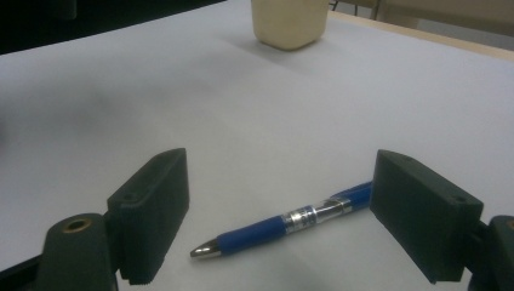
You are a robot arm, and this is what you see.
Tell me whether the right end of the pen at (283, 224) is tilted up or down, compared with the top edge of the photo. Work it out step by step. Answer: Ends: right (375, 191); left (191, 256)
Result: Up
